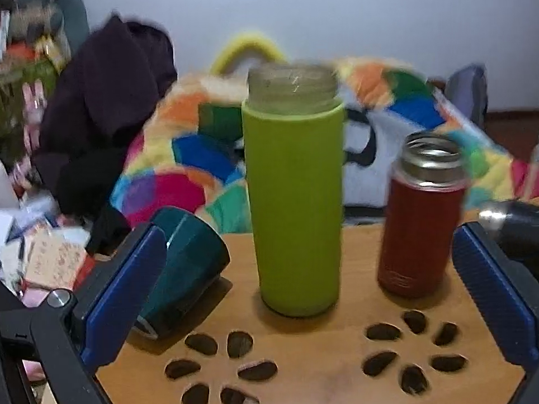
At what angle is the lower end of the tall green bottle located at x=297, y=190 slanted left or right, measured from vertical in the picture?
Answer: 2° right
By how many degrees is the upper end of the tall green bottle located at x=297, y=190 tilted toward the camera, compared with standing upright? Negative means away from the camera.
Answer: -3
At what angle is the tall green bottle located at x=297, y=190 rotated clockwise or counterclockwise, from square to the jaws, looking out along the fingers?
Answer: 2° counterclockwise
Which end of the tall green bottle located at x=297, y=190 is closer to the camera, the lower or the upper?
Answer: the upper end
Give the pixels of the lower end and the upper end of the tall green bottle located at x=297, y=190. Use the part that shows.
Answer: x=302, y=316 and x=293, y=63
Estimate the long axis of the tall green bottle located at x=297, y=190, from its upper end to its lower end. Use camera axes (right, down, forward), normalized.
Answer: [0.07, 0.85, 0.52]
